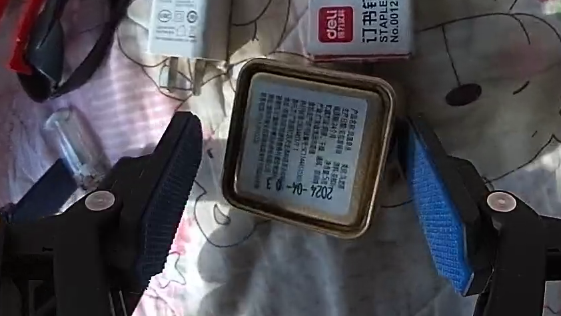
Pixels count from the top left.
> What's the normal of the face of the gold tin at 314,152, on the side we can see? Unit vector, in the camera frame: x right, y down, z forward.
[-0.32, 0.18, -0.93]
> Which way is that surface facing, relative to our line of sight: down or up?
Down.
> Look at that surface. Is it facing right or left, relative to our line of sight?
Left.
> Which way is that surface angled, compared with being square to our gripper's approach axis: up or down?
Up.
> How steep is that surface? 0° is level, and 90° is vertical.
1°.
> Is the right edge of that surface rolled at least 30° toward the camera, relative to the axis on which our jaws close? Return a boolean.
False
